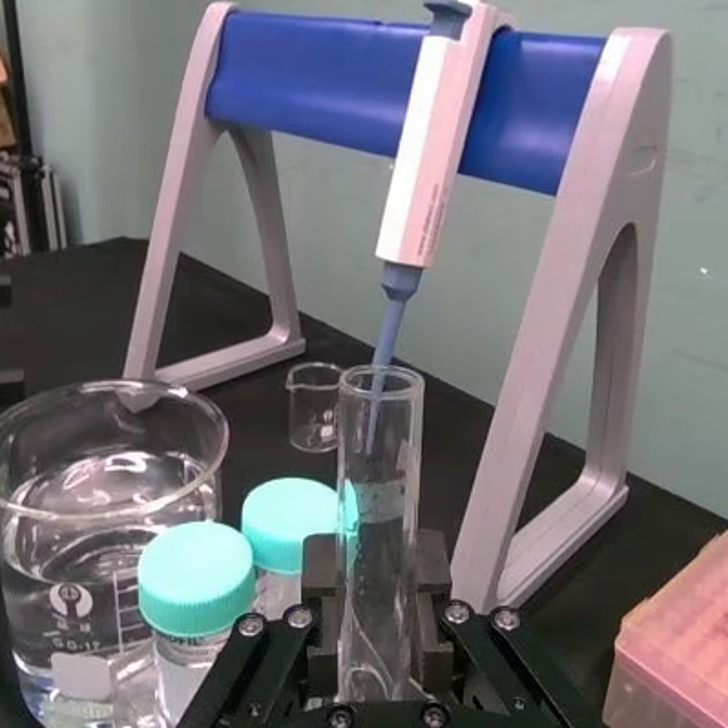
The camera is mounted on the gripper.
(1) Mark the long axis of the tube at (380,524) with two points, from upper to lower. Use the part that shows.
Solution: (388,367) and (370,702)
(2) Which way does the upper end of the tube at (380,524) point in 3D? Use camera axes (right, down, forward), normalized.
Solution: (0.05, -0.97, -0.22)
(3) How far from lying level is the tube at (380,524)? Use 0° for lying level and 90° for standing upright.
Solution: 76 degrees
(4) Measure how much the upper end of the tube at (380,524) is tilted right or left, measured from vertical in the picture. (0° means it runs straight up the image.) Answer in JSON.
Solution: {"direction": "right", "degrees": 3}
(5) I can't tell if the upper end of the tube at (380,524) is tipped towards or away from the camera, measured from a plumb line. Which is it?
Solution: Away
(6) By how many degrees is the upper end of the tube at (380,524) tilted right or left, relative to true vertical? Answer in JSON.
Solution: {"direction": "left", "degrees": 2}
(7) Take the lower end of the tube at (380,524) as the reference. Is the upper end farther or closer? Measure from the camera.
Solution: Closer
